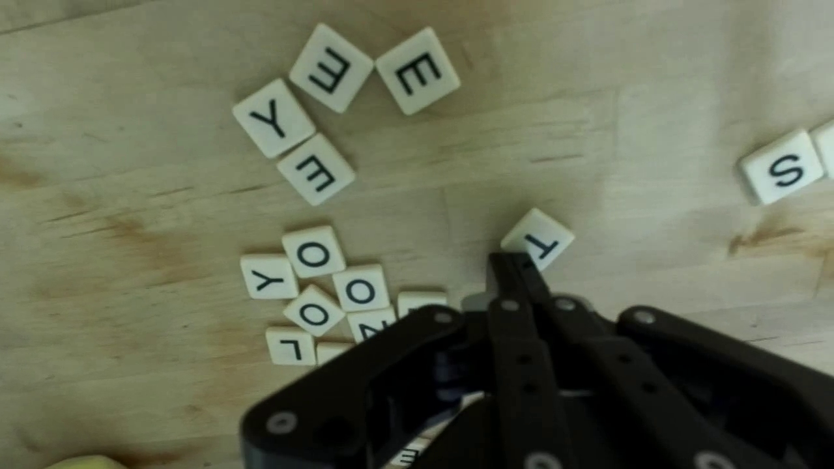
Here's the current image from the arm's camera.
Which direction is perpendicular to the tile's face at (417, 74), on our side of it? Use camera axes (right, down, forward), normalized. x=-0.05, y=0.52, z=-0.85
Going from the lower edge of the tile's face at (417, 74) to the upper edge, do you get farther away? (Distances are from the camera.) Nope.
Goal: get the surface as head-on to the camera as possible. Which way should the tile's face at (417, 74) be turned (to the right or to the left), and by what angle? Turn it 3 degrees right.
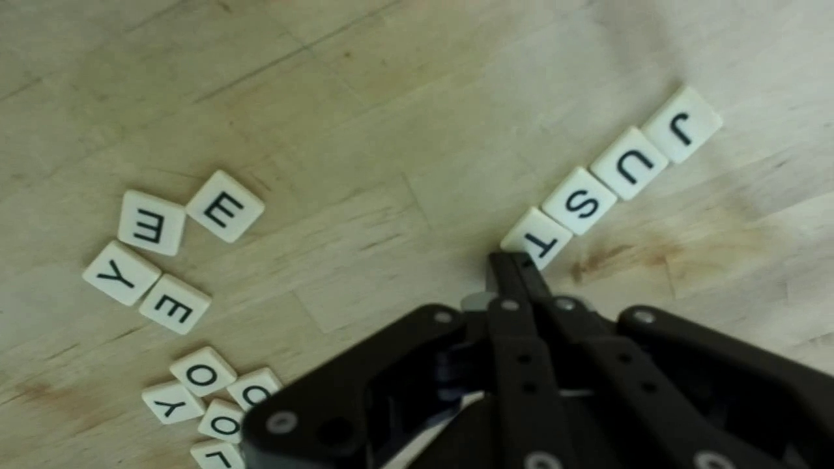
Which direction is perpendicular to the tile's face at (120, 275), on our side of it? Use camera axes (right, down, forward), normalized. x=0.06, y=0.45, z=-0.89
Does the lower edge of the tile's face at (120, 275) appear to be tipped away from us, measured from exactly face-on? Yep.
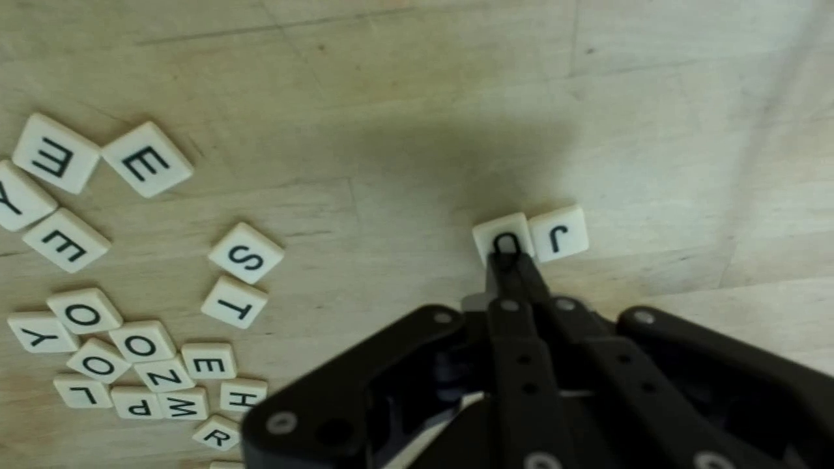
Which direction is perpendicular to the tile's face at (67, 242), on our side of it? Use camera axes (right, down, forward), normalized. x=0.06, y=0.57, z=-0.82
